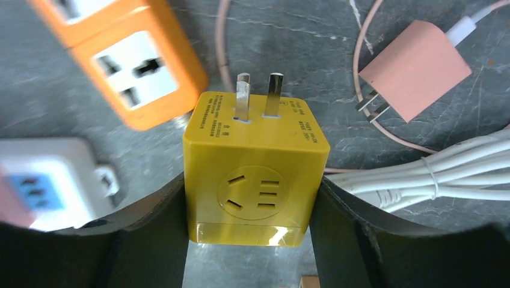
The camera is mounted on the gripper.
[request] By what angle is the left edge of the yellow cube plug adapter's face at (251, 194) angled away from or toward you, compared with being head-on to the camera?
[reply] 2° toward.
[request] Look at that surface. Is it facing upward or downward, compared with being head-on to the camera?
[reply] Down.
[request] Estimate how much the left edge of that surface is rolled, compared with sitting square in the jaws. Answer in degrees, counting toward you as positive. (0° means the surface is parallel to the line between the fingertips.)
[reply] 2
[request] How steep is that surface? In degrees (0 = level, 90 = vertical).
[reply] 3°.
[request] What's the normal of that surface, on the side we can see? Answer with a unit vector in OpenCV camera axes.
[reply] [0.04, 0.46, -0.89]
